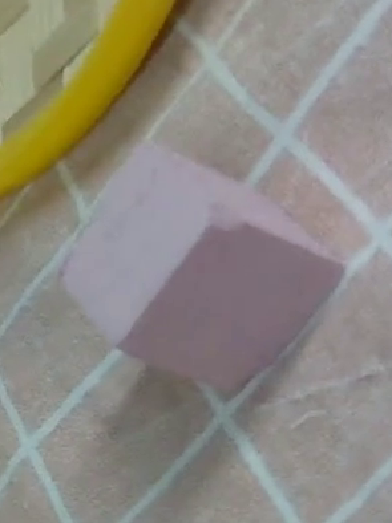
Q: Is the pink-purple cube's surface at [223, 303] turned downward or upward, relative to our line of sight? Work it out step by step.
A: Normal (right, down, forward): x=0.41, y=0.50, z=-0.76
Result: Downward
